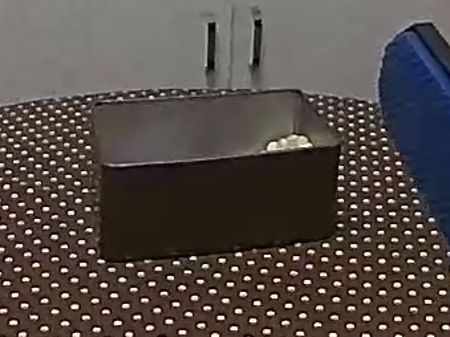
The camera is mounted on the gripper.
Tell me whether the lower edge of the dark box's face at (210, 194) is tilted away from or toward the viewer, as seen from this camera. Away.
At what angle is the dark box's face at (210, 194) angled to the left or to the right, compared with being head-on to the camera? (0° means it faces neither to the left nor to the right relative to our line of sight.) 13° right.
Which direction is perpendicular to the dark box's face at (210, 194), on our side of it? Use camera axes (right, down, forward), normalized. [0.21, 0.47, -0.86]
